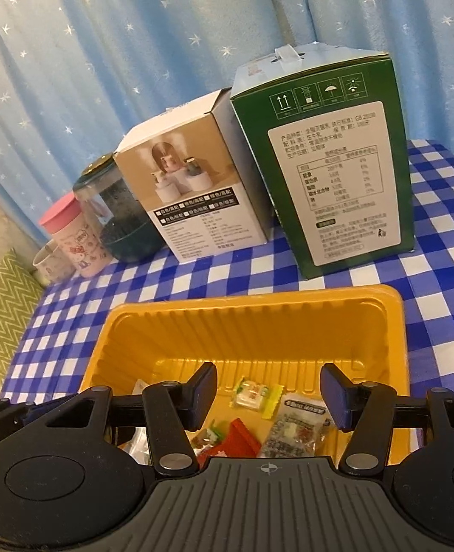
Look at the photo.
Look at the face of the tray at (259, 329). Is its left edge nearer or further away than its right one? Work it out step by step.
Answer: Normal (right, down, forward): [-0.32, 0.58, -0.74]
Result: further away
